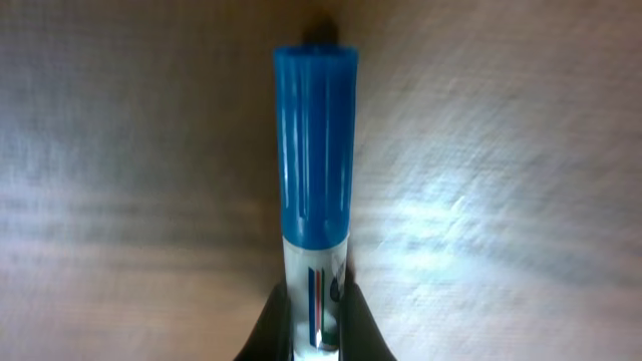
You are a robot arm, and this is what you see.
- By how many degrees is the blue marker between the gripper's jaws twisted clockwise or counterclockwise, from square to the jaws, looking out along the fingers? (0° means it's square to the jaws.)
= 0°
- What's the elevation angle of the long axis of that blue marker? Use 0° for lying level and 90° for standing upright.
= 6°
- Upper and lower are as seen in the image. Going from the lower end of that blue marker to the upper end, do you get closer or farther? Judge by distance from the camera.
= closer
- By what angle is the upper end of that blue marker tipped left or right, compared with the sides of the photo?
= 0°
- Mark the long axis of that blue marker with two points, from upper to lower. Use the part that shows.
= (315, 45) and (314, 359)
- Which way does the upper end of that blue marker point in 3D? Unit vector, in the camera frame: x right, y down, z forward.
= [0.01, -0.91, -0.42]
